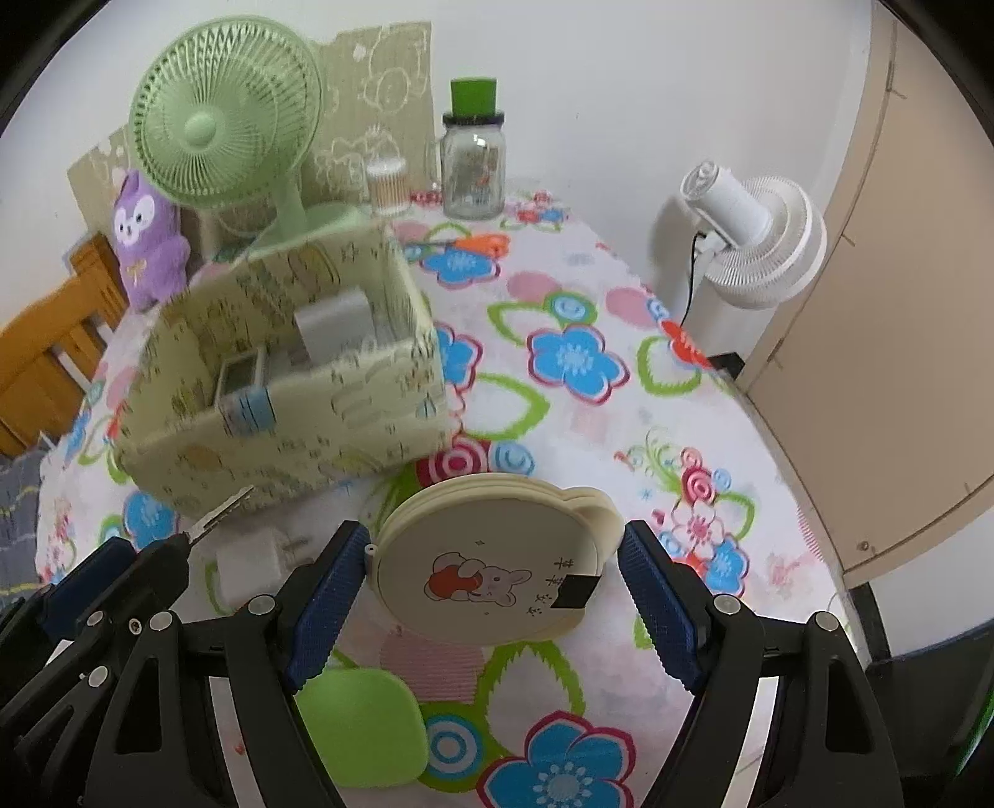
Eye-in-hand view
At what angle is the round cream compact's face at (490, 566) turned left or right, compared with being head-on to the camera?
Right by 6°
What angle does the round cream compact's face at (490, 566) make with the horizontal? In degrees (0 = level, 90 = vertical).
54°
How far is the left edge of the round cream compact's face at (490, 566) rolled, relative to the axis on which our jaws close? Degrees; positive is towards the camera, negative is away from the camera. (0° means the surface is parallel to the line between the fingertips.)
5
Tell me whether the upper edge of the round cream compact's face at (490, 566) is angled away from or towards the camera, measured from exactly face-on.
Towards the camera
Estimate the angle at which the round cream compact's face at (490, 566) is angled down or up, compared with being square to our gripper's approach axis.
Down by 5°
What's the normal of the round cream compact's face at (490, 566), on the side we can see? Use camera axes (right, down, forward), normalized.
[0.10, 0.29, -0.95]
